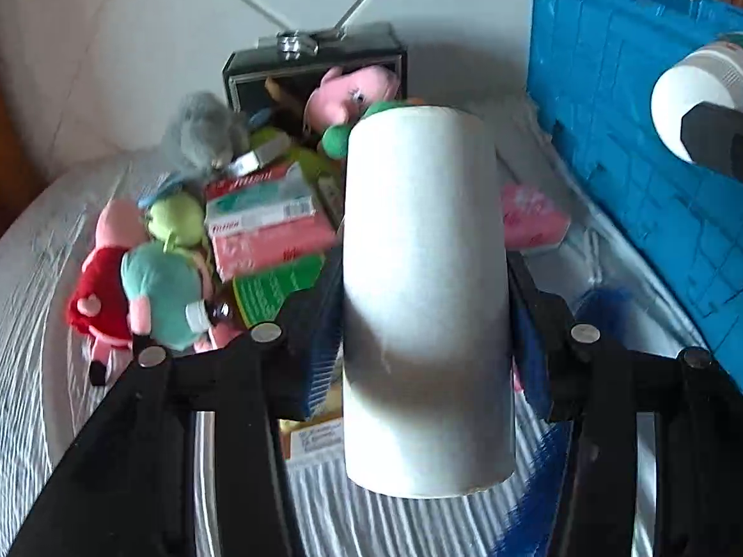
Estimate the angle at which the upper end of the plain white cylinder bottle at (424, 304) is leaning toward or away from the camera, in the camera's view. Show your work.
Ends: upper (421, 105); lower (427, 499)
Axis, lower to upper (right, down, forward): x=0.02, y=-1.00, z=0.10
Result: 2 degrees away from the camera.
